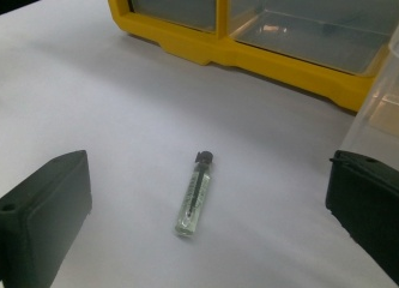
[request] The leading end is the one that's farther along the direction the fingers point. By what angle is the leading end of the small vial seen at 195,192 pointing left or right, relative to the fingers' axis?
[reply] 19 degrees right
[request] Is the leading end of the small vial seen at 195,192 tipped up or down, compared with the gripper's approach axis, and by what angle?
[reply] 32 degrees up
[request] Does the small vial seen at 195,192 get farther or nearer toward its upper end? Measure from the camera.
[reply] farther
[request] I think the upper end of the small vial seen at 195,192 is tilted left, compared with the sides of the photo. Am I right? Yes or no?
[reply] no
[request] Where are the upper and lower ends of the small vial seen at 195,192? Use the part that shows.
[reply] 208,151 and 182,235
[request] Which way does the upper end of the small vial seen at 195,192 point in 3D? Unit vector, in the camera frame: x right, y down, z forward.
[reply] [0.25, -0.73, 0.64]
